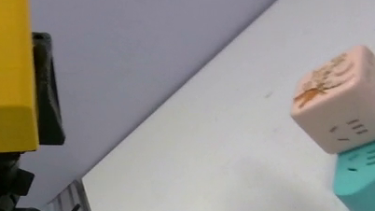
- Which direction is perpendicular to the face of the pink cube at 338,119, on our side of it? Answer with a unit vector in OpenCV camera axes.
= (-0.25, 0.58, -0.77)
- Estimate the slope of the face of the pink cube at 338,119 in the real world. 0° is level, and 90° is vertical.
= 87°.
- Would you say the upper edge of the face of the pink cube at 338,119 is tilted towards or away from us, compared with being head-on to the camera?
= Towards us.
